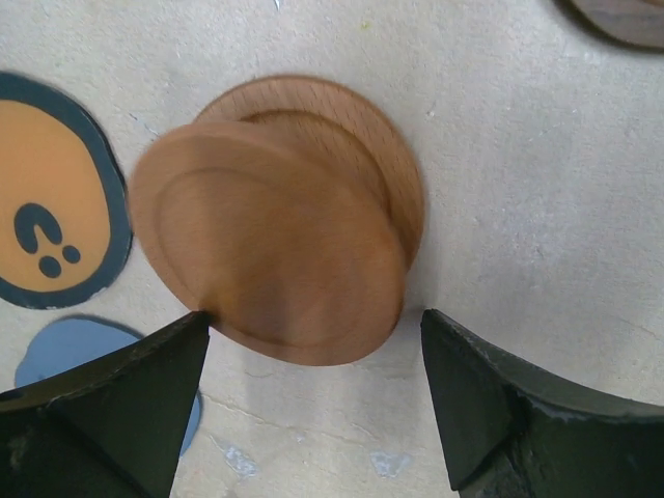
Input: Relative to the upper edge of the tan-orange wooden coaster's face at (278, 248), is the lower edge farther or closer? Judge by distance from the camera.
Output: Farther.
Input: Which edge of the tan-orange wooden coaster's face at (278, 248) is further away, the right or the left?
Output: Left.
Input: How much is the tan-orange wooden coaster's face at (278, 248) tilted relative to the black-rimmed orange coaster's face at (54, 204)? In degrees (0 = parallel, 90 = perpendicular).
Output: 12 degrees.
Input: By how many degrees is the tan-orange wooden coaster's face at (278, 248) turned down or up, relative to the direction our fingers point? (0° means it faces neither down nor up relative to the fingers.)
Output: Up by 18 degrees.
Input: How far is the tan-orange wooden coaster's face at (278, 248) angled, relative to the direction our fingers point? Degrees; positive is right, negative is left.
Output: -13
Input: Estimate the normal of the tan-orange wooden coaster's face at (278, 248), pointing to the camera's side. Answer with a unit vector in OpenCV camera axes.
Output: x=-0.22, y=0.47, z=-0.86
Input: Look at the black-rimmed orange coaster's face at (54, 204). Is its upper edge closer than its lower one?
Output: Yes.
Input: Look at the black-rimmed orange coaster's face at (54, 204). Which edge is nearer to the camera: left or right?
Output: Right.
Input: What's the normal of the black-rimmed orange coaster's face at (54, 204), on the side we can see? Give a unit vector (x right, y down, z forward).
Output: x=-0.10, y=0.32, z=-0.94
